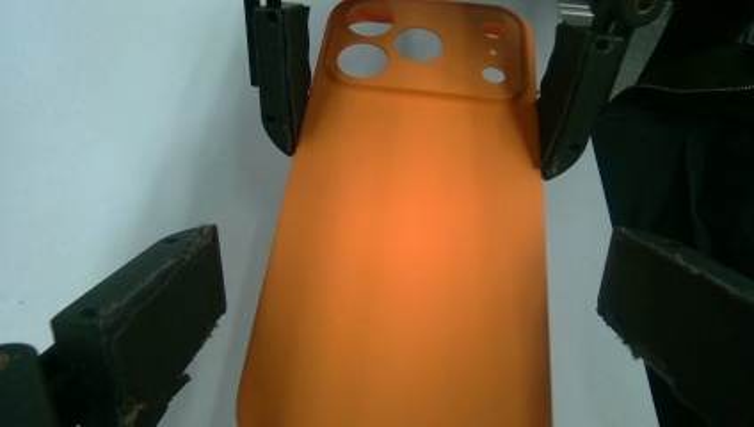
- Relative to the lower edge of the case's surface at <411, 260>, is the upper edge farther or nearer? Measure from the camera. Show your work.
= Normal (right, down, forward): x=0.04, y=-0.41, z=-0.91
Result: farther
